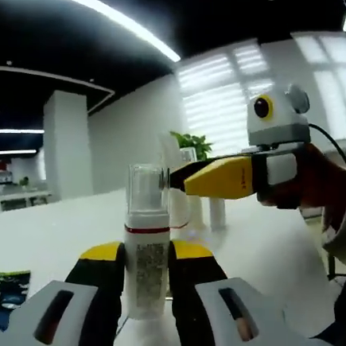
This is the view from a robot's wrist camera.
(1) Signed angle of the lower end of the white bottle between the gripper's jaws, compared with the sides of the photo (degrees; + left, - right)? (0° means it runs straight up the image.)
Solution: 2
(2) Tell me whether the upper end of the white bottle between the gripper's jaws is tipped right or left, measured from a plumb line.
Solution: Right
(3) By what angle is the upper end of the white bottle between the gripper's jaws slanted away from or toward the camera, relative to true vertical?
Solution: Away by 6 deg
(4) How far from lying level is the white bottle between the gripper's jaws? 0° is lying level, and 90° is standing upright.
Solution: 79 deg
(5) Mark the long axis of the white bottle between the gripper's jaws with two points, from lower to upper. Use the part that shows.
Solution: (144, 320) and (149, 164)
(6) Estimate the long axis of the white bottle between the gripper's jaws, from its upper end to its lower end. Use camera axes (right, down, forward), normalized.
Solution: x=0.00, y=0.99, z=-0.11
